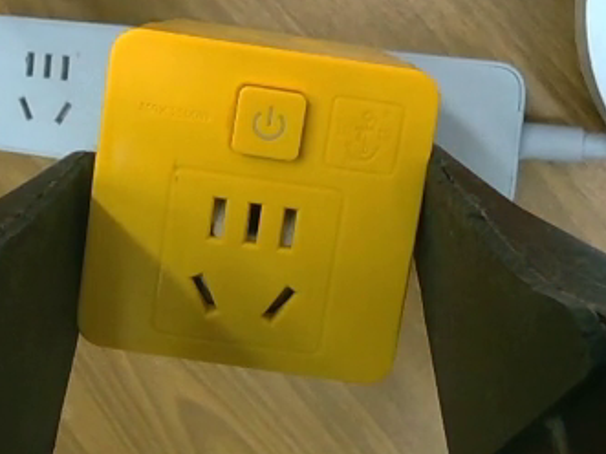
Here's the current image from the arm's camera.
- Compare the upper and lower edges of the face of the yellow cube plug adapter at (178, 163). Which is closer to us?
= Upper.
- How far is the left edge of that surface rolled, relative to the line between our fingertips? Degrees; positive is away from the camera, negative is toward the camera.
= 0
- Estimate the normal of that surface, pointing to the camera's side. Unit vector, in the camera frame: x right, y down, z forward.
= x=0.03, y=0.26, z=-0.97
